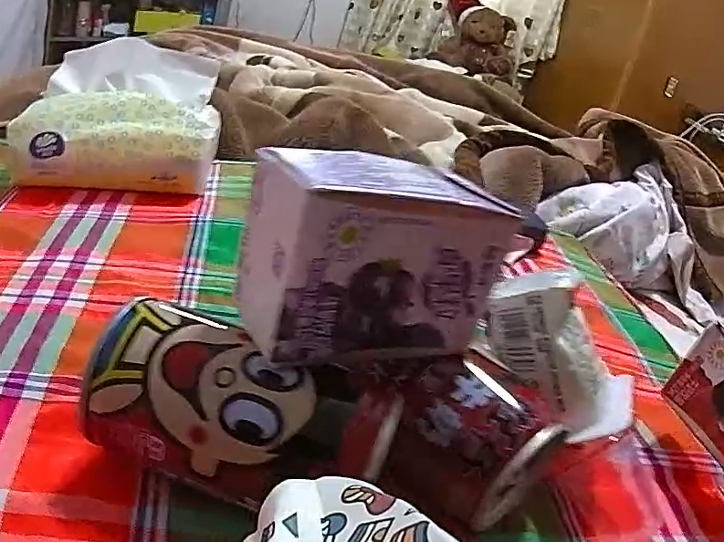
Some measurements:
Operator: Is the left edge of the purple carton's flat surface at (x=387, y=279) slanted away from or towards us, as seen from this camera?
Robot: Towards
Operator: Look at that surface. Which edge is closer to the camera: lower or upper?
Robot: Upper
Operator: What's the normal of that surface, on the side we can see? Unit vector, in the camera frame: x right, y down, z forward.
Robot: x=0.51, y=0.42, z=-0.75
